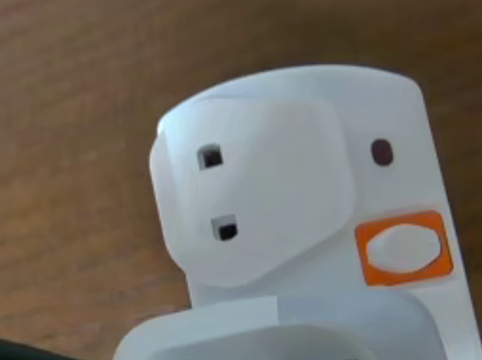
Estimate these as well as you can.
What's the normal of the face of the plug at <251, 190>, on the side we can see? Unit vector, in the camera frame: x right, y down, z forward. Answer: [-0.16, -0.24, -0.96]
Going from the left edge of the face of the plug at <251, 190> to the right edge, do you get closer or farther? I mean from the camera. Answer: closer
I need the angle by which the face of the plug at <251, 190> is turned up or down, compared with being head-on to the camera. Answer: up by 13°
